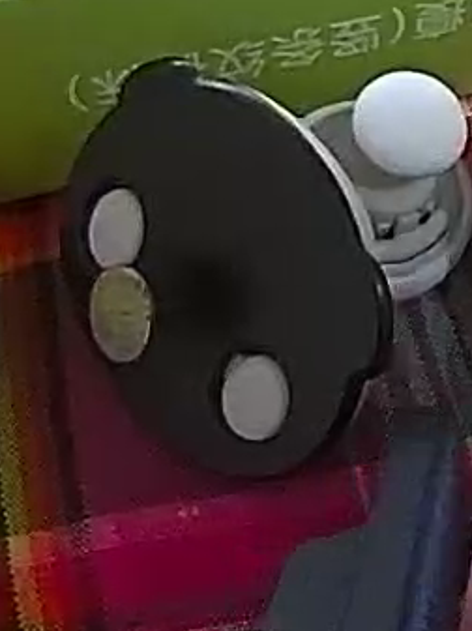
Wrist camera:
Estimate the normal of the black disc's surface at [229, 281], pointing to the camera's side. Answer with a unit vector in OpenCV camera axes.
(-0.59, 0.05, -0.80)
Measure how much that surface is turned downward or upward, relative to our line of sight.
2° downward
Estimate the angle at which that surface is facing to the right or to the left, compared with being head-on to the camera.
37° to the left
